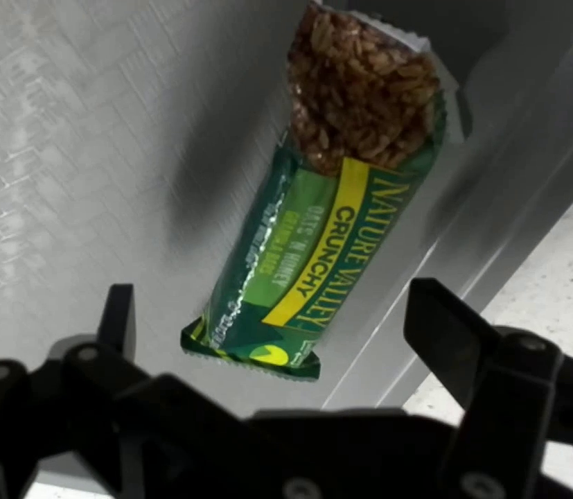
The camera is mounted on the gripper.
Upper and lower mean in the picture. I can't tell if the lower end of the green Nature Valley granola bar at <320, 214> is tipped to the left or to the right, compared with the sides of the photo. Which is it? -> left
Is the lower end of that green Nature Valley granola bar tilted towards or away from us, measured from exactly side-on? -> away
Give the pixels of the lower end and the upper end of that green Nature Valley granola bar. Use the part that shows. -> <241, 377> and <411, 29>
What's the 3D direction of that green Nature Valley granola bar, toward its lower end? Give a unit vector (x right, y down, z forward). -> (-0.36, 0.79, 0.49)
